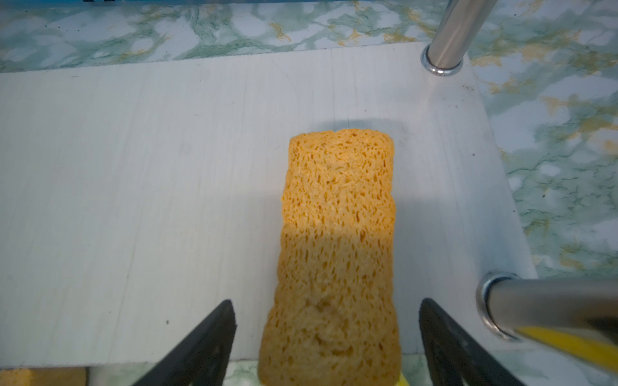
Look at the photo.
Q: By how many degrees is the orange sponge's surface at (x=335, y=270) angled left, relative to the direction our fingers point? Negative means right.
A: 4
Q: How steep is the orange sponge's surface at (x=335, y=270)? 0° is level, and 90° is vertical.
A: 1°
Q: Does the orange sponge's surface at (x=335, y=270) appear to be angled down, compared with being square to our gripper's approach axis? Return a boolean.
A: false
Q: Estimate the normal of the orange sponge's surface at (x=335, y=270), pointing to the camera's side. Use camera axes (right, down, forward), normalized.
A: (-0.11, -0.29, -0.95)
